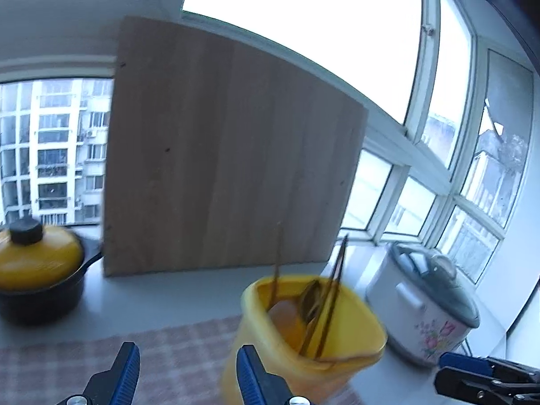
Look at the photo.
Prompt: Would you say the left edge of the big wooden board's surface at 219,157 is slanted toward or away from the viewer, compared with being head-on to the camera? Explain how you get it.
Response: Normal (right, down, forward): (0.60, 0.30, -0.74)
Result: toward the viewer

